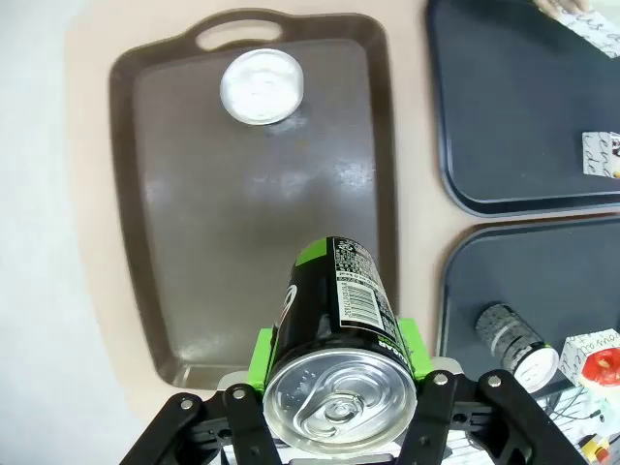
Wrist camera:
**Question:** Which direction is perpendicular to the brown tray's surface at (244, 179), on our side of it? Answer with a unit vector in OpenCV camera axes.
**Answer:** [-0.02, 0.22, -0.97]

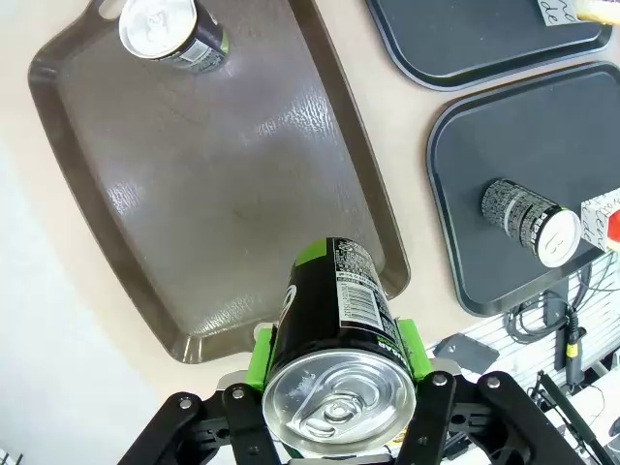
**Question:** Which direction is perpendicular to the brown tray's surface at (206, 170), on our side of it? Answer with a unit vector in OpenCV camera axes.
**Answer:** [0.06, 0.36, -0.93]

